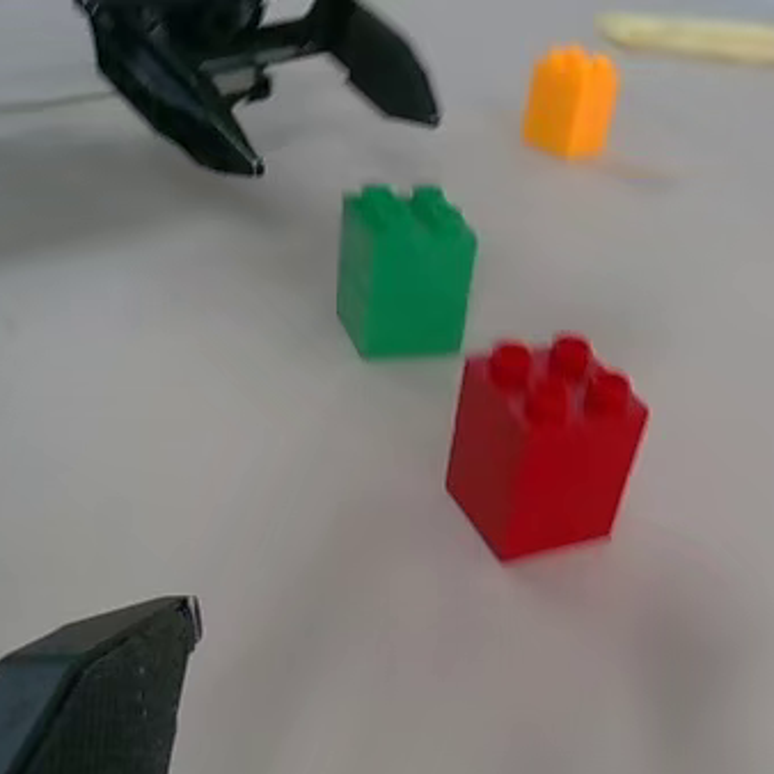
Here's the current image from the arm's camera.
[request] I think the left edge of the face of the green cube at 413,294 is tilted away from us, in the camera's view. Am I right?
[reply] No.
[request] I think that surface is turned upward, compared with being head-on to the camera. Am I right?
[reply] No.
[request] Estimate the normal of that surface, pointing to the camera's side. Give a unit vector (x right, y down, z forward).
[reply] (0.29, 0.51, -0.81)
